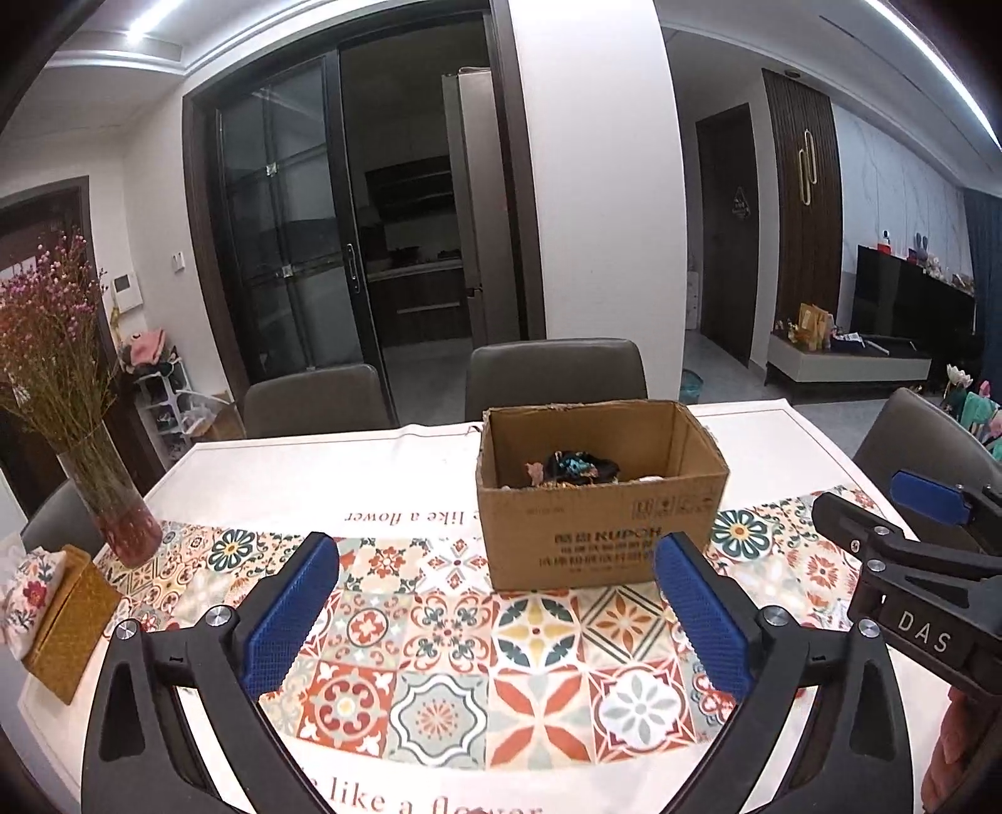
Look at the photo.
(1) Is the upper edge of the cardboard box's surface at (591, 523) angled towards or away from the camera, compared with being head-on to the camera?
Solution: Towards.
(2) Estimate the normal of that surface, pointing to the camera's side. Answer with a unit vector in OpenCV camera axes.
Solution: [-0.06, 0.47, -0.88]
